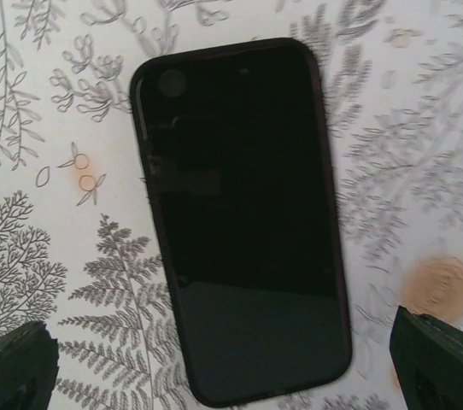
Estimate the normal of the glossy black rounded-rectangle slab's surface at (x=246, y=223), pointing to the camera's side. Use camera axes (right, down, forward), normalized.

(0.14, 0.16, -0.98)

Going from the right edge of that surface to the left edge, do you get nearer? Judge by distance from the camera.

Yes

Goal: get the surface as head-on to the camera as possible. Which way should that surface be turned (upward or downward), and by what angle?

Turn it upward by 12 degrees

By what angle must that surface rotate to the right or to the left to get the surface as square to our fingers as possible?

Turn it to the left by 9 degrees

